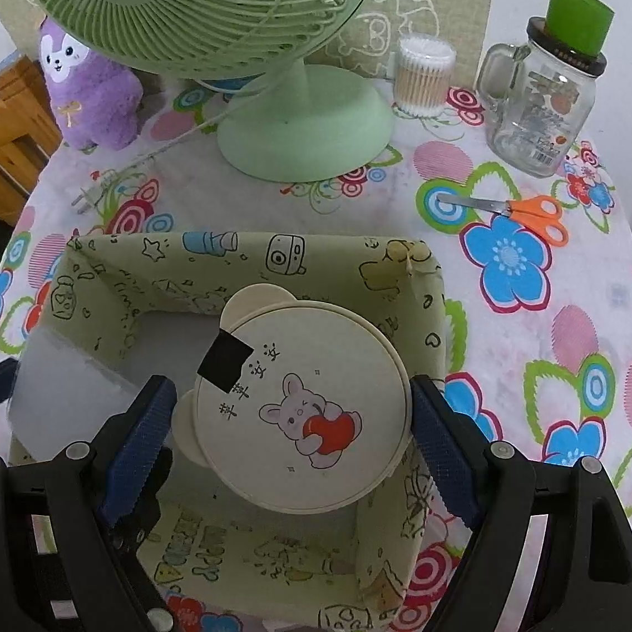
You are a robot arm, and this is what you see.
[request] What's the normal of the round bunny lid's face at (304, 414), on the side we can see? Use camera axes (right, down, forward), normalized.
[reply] x=0.01, y=-0.15, z=-0.99
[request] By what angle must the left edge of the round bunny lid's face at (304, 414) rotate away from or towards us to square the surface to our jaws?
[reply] turn it towards us by 4 degrees
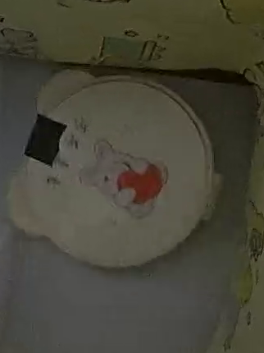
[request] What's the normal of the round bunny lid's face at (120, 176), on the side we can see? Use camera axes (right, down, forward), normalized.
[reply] x=-0.06, y=0.00, z=-1.00
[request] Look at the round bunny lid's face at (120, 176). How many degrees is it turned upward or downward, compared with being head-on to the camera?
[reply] 0 degrees
